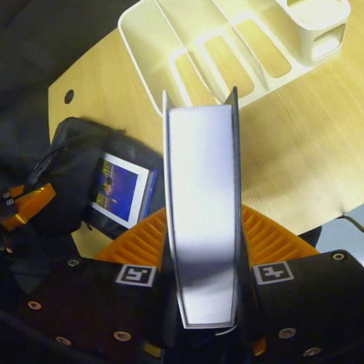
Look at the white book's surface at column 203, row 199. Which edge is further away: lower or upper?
Lower.
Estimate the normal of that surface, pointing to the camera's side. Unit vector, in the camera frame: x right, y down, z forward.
(-0.21, 0.13, -0.97)
